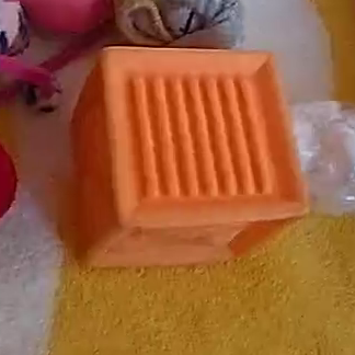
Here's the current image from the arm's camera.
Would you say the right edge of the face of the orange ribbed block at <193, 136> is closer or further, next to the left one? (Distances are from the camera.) Further.
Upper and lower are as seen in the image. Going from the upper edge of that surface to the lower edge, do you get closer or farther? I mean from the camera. Closer.
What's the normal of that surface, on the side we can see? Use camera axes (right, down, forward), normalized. x=0.31, y=-0.33, z=-0.89
